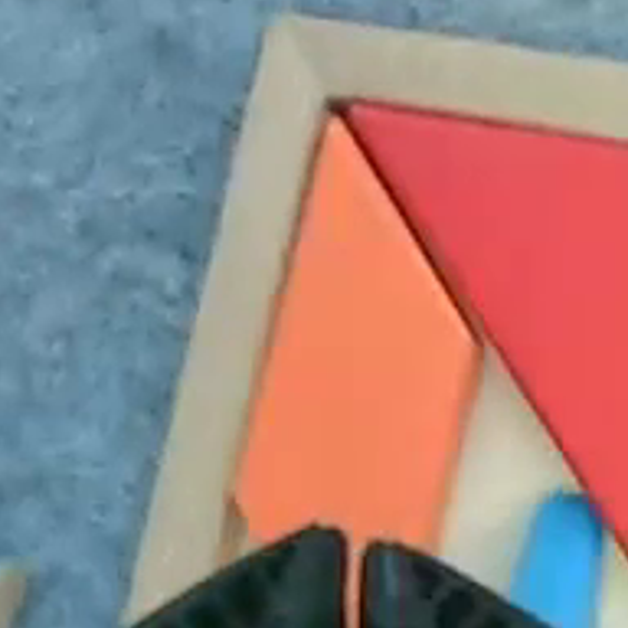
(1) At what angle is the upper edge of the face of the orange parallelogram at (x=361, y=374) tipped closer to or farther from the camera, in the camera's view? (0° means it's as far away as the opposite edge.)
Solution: 6° farther
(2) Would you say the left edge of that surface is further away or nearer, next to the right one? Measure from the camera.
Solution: further away
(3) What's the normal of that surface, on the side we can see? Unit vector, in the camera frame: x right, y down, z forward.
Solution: x=-0.35, y=-0.13, z=-0.93
